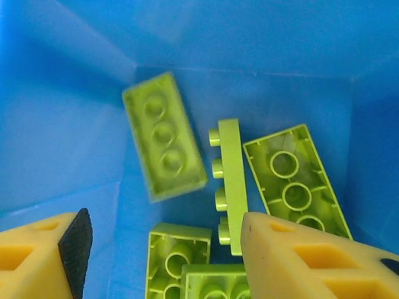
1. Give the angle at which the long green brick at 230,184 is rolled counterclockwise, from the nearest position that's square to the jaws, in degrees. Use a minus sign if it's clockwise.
3
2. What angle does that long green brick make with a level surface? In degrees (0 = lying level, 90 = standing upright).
0°
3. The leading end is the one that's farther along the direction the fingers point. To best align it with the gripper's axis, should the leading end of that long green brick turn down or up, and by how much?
turn it 59° down
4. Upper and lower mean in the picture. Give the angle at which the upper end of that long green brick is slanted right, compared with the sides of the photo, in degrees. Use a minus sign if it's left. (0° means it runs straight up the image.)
-3
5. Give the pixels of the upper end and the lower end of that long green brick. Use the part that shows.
226,119 and 234,255
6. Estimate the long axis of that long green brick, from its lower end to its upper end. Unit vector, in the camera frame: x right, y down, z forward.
x=-0.05, y=-1.00, z=-0.02
